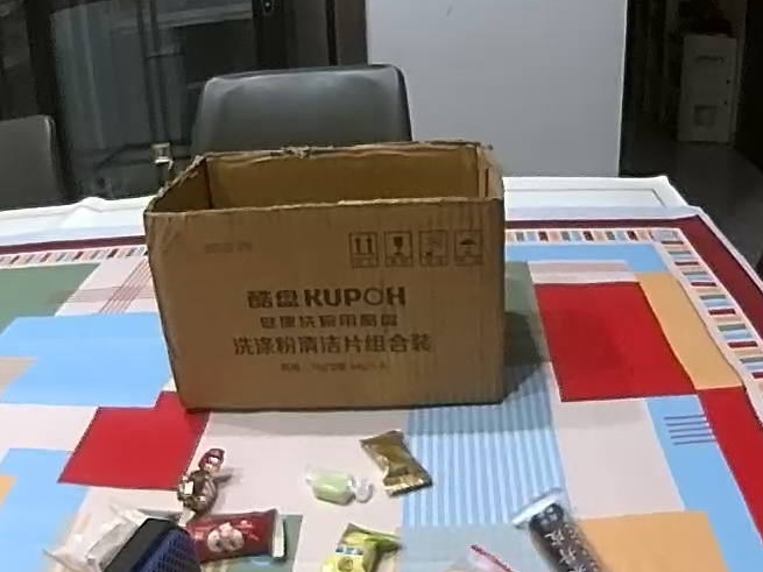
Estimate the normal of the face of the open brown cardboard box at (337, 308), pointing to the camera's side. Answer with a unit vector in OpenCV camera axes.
(-0.07, 0.44, -0.89)
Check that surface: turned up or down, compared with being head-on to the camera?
down
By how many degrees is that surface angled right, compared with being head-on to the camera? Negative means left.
-8
